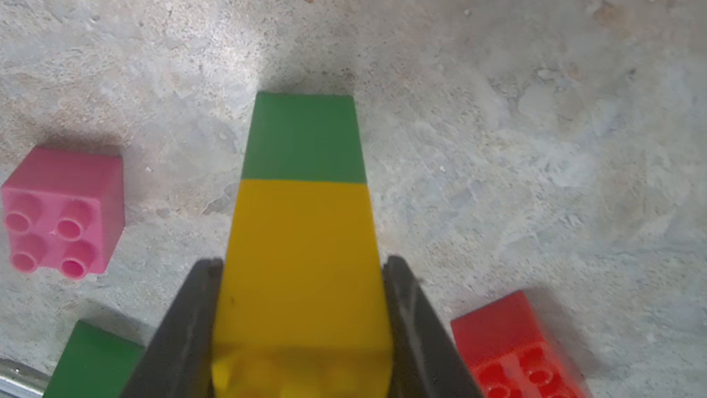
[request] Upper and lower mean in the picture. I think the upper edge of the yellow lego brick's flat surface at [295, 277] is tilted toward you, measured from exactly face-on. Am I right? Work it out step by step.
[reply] Normal (right, down, forward): [0.13, -0.72, -0.68]
Result: no
